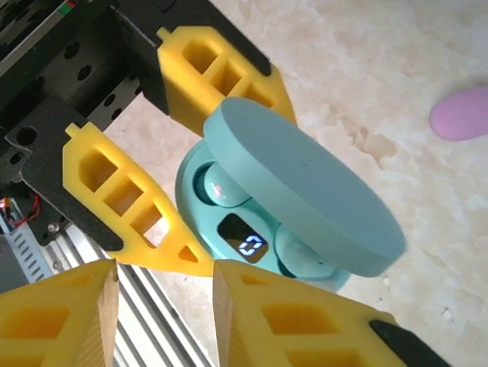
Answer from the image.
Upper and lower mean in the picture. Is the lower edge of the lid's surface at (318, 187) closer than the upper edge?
Yes.
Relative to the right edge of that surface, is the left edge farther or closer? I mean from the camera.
Closer.
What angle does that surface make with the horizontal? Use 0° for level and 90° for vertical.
64°.
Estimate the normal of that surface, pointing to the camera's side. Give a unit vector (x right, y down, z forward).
[0.55, -0.63, -0.55]
